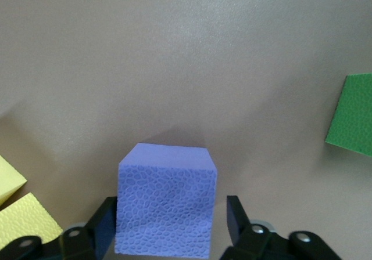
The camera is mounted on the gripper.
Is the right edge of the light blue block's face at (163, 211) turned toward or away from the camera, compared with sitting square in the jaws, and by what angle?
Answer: away from the camera by 2 degrees
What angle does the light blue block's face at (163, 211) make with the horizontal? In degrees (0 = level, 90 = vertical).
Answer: 2 degrees
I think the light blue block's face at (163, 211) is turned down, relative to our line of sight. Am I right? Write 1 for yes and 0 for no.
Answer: 1
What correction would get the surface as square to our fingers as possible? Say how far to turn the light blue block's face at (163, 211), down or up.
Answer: turn it up by 2 degrees
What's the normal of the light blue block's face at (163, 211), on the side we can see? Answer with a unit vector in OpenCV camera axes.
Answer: x=0.04, y=0.18, z=-0.98
